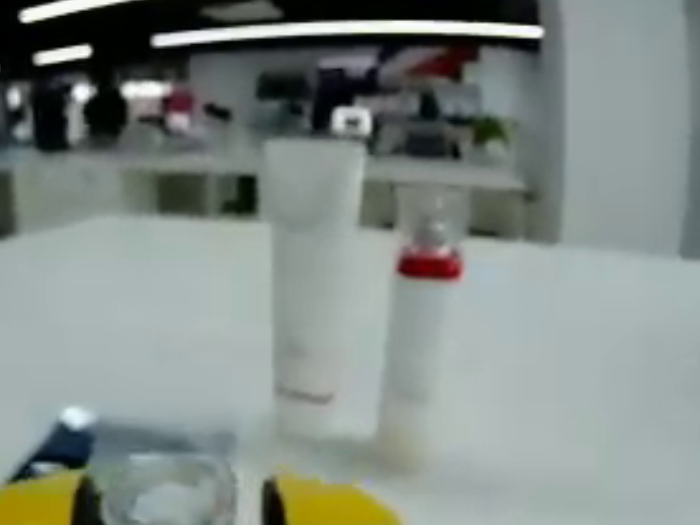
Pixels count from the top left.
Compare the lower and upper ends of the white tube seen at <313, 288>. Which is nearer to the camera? upper
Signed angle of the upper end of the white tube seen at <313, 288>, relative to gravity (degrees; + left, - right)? 2
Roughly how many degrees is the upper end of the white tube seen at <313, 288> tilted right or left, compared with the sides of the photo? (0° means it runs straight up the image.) 2° right
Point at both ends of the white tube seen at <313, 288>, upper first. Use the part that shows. <313, 140> and <305, 437>
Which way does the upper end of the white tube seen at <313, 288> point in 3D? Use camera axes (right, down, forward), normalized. x=0.03, y=-0.98, z=-0.20
